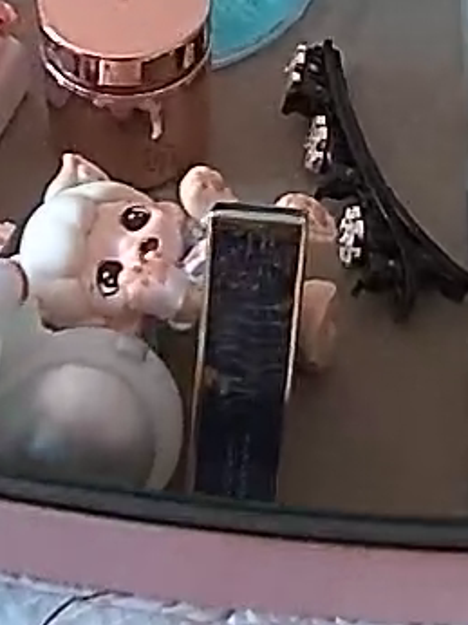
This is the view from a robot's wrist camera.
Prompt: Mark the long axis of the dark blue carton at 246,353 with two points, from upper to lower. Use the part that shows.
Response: 261,204 and 230,501

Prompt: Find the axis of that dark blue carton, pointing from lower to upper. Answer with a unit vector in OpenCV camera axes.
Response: (0.09, -0.97, -0.22)

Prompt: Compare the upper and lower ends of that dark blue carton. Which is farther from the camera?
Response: The lower end

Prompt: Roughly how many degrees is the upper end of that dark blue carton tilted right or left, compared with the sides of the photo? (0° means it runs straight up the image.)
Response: Right by 6°

